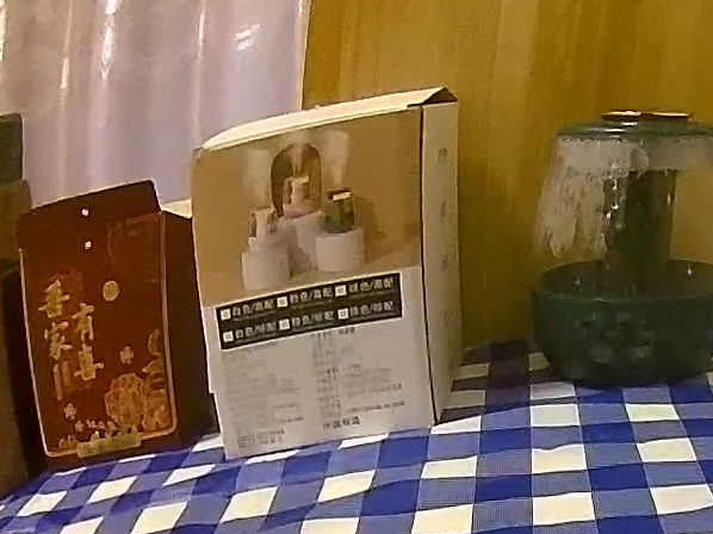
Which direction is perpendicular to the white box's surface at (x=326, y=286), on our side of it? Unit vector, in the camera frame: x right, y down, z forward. x=-0.22, y=0.18, z=-0.96
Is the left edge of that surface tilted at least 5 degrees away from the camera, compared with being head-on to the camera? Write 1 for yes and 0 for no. 1
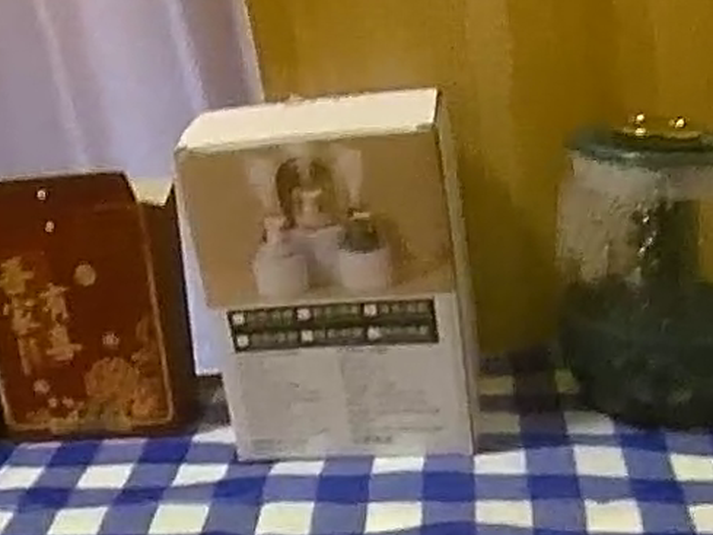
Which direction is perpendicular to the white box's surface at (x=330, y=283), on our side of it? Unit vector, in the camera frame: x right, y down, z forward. x=-0.12, y=0.28, z=-0.95
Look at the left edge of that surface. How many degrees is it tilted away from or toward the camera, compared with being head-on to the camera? Away by 8 degrees.
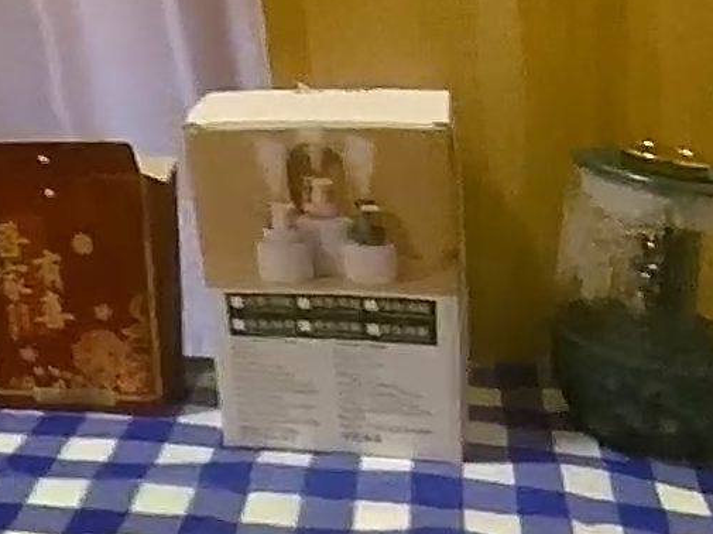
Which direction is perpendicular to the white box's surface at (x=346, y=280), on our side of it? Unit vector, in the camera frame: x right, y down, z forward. x=-0.11, y=0.26, z=-0.96
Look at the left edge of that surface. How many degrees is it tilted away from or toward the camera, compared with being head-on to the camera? Away by 7 degrees.
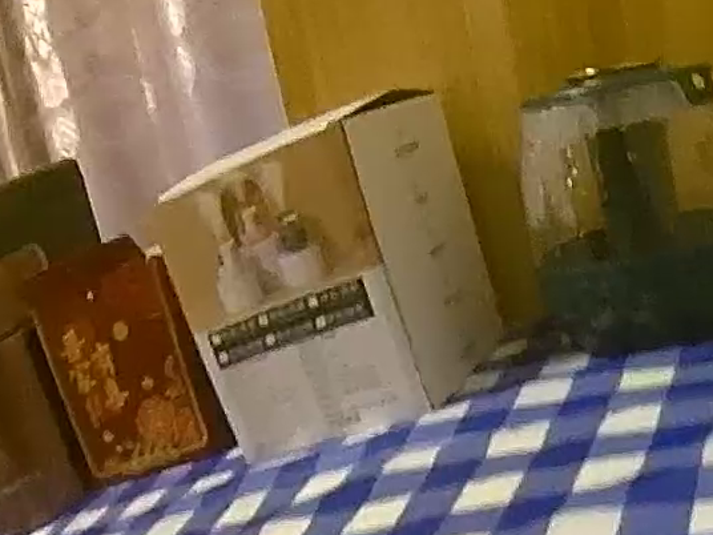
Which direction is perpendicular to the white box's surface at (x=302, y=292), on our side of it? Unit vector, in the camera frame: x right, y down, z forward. x=-0.42, y=0.25, z=-0.87
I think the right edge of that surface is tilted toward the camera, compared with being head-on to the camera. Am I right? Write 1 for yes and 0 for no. 1
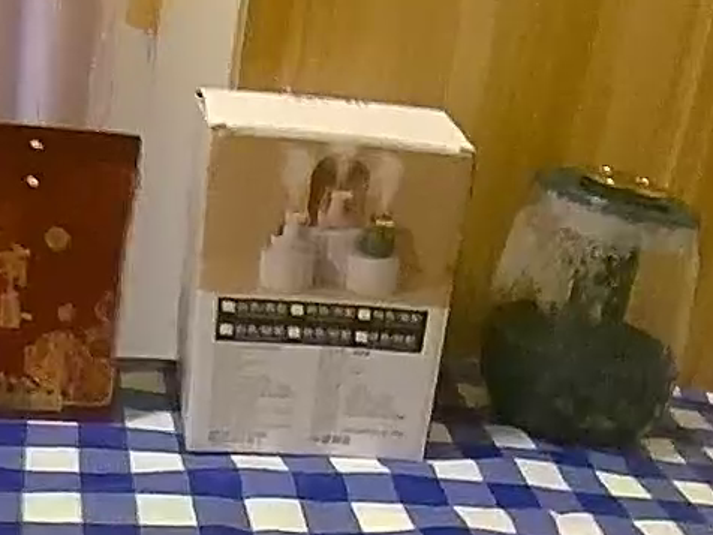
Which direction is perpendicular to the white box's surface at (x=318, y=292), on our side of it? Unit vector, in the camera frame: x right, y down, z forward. x=0.17, y=0.28, z=-0.95
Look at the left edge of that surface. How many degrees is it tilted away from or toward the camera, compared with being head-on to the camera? Toward by 9 degrees.
